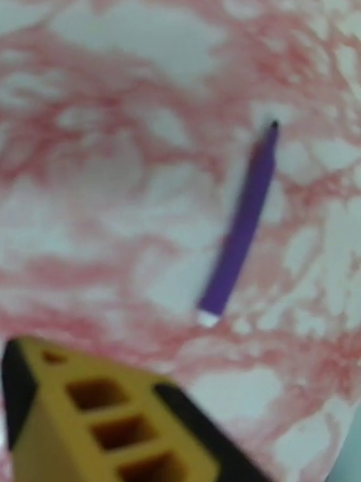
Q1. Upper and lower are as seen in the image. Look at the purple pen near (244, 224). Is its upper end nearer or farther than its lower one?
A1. Farther

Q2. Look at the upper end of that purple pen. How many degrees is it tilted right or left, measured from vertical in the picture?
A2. 19 deg right

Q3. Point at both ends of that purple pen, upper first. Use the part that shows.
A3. (272, 120) and (203, 325)

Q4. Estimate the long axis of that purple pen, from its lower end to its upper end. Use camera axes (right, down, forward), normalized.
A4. x=0.38, y=-0.90, z=0.20

